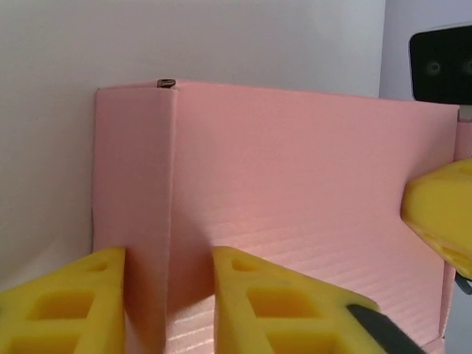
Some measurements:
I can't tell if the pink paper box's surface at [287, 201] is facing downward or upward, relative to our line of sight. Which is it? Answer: down
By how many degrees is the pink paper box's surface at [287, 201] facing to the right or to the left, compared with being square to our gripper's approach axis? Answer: 35 deg right
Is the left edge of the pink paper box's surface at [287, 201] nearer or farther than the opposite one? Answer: nearer
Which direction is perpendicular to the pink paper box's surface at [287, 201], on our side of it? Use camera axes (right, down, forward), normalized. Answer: [0.67, 0.17, -0.72]
